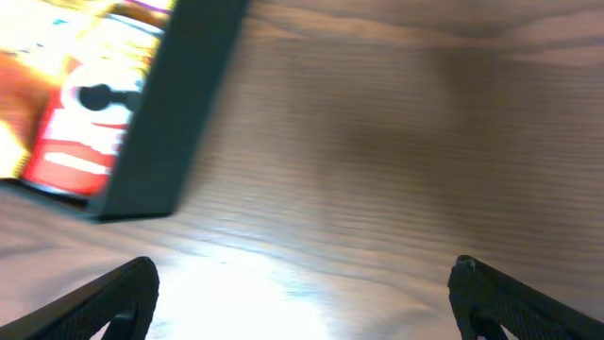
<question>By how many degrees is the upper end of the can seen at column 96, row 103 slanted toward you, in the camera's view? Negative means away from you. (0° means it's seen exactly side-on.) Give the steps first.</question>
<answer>Ends: upper column 130, row 13; lower column 62, row 195
Axis, lower to upper (right, down, forward): (0.28, -0.95, 0.10)
Result: -6</answer>
